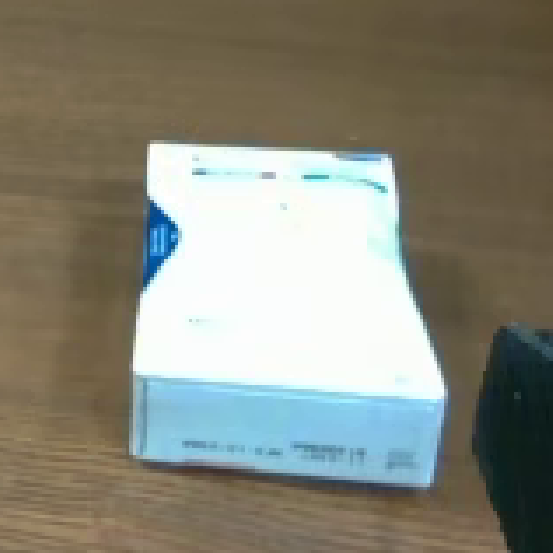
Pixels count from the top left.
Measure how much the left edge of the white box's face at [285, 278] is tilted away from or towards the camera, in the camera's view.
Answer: Towards by 10°.
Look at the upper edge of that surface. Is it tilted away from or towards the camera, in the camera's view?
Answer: Away.
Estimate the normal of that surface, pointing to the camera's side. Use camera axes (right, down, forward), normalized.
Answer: (0.12, -0.72, -0.68)
